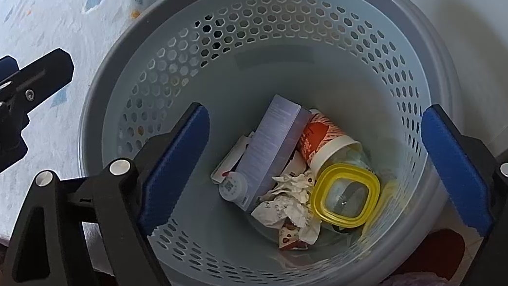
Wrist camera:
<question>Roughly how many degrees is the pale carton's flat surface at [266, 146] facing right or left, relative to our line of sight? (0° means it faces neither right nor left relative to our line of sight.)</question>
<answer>29° left</answer>
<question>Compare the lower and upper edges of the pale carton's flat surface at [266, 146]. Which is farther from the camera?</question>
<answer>upper</answer>
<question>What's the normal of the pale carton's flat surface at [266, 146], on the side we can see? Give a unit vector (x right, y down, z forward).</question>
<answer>x=-0.51, y=-0.14, z=-0.85</answer>
